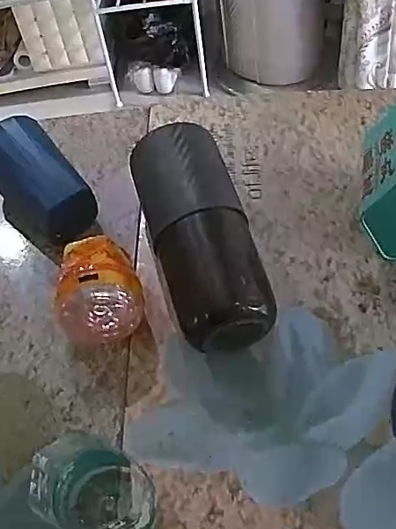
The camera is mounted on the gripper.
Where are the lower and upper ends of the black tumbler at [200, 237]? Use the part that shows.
[240, 349] and [160, 126]
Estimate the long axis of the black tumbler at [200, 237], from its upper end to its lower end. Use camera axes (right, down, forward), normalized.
(0.29, 0.84, -0.45)
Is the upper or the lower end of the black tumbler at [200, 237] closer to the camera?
The lower end
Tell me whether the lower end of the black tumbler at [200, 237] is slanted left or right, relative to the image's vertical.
Right
